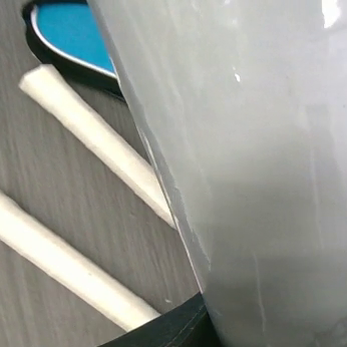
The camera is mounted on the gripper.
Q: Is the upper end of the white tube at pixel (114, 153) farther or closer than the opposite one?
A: farther
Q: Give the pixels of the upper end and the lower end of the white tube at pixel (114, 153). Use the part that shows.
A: (33, 68) and (179, 221)
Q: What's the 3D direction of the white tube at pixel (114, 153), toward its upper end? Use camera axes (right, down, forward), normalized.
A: x=-0.65, y=-0.74, z=0.16
